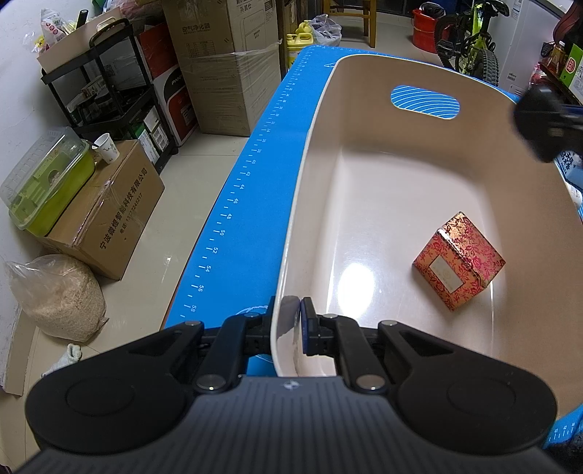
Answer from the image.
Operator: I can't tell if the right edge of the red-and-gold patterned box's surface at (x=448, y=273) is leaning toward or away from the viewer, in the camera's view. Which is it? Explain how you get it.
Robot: Normal (right, down, forward): (-0.83, 0.45, -0.32)
Result: Toward
